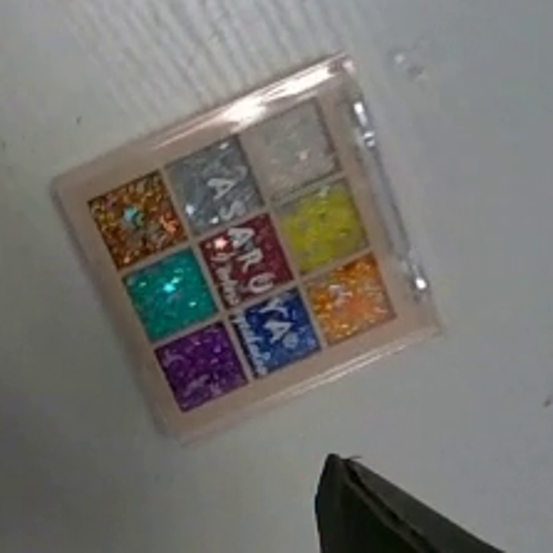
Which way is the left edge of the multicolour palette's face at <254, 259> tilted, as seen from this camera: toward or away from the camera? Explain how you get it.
Normal (right, down, forward): x=0.24, y=0.19, z=-0.95
Result: Toward
